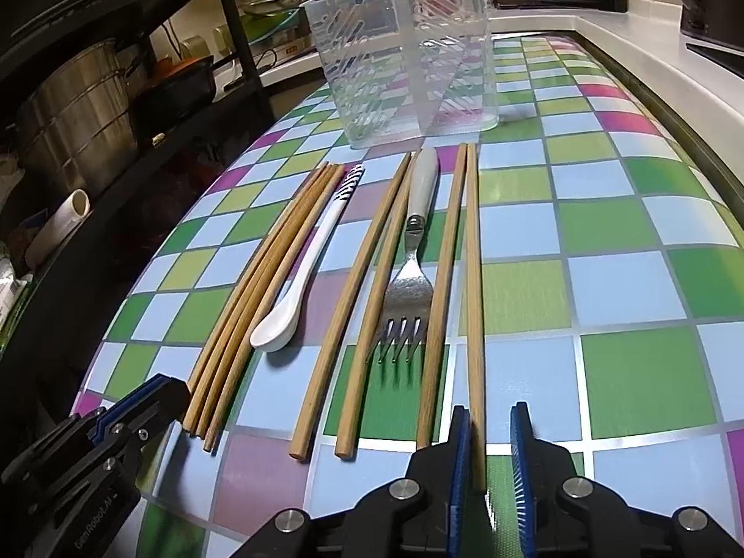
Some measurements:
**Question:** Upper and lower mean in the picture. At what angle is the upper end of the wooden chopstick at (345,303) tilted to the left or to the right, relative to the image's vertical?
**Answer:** to the right by 20 deg

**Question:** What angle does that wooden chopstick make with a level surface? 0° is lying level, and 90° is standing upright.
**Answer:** 1 deg

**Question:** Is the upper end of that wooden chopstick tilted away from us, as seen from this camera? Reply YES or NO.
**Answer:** YES

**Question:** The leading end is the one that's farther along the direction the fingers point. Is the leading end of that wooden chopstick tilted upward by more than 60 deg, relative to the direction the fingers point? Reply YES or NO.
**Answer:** NO

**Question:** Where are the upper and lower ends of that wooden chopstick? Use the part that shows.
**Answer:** (410,153) and (298,459)

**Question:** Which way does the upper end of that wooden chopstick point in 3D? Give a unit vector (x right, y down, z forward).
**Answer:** x=0.24, y=-0.70, z=0.67

